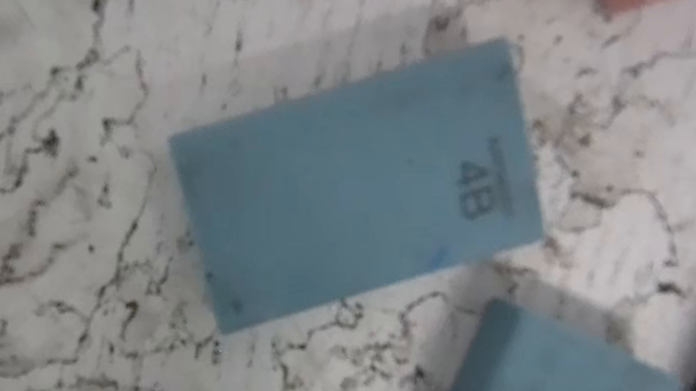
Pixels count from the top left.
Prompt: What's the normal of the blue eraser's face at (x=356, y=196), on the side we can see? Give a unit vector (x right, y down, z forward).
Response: x=0.22, y=0.08, z=-0.97

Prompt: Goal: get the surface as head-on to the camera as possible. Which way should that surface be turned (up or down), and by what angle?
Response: turn it up by 5 degrees

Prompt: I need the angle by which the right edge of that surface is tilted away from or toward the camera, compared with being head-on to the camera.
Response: away by 13 degrees

